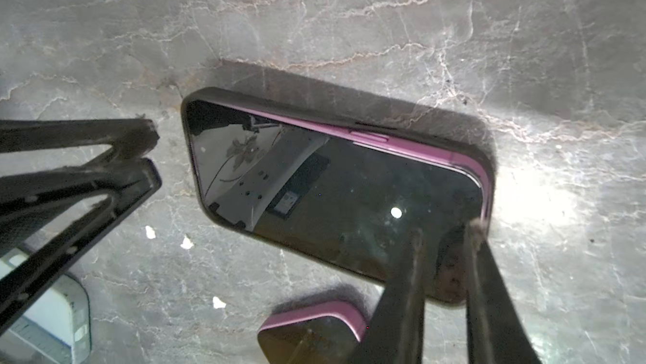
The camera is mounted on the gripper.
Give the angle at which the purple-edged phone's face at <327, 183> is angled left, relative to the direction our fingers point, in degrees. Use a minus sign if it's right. 16
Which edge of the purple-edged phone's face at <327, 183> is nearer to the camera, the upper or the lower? upper
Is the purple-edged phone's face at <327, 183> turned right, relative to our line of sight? no
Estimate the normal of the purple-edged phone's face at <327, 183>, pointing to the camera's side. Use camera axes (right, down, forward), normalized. x=-0.54, y=0.53, z=-0.66
